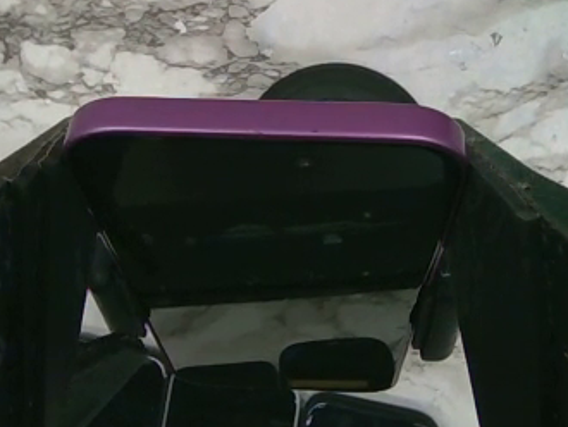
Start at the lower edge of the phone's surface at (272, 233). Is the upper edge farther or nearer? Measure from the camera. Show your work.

Normal (right, down, forward): (-0.03, 0.86, -0.50)
Result: nearer

